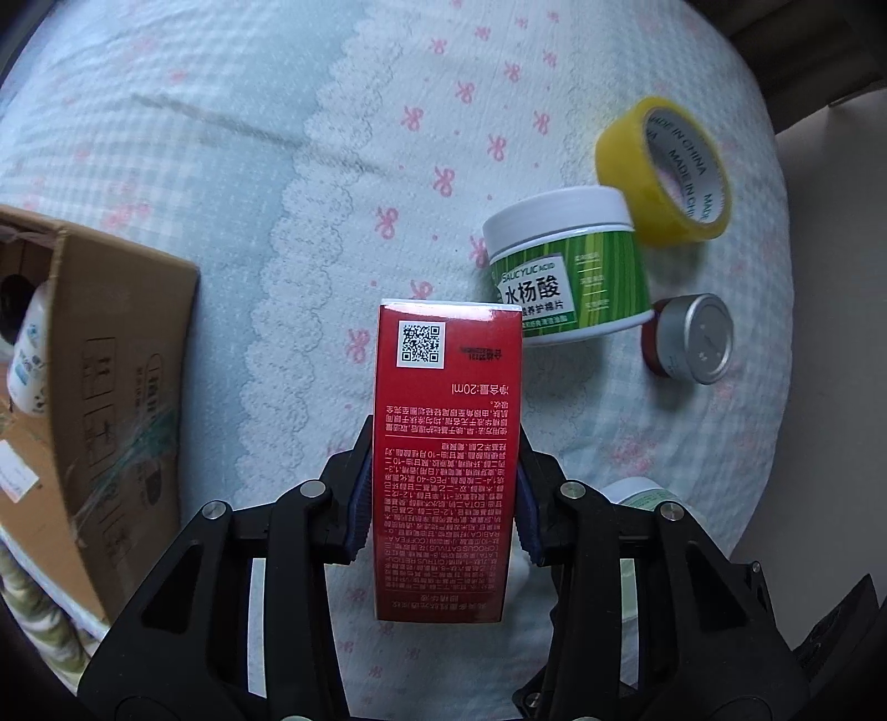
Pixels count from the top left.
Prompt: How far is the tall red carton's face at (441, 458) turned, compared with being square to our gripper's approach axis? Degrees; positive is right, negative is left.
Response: 4

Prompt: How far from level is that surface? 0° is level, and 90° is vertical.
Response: 11°

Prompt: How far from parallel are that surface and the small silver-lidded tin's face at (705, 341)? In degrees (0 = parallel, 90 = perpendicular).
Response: 9°

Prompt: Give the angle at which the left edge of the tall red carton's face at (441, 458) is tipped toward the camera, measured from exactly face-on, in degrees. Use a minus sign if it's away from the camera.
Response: 4

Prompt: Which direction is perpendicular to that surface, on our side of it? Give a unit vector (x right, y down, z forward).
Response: (0.07, -0.03, -1.00)

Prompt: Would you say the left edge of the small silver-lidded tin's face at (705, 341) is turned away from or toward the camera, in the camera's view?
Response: Toward the camera

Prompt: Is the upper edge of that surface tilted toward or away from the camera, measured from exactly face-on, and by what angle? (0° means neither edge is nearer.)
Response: Toward the camera by 6°

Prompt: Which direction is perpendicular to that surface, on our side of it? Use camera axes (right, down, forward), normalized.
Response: (0.11, 0.12, -0.99)

